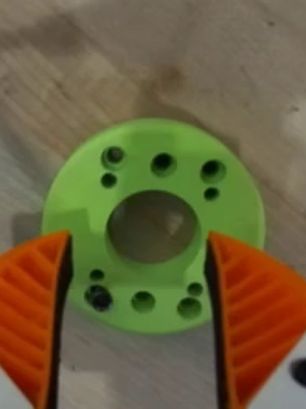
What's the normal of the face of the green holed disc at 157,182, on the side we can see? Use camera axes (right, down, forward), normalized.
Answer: x=0.03, y=0.27, z=-0.96
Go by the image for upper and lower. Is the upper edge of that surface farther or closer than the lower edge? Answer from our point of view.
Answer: closer
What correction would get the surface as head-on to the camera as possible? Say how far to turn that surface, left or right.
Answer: turn it left by 2°
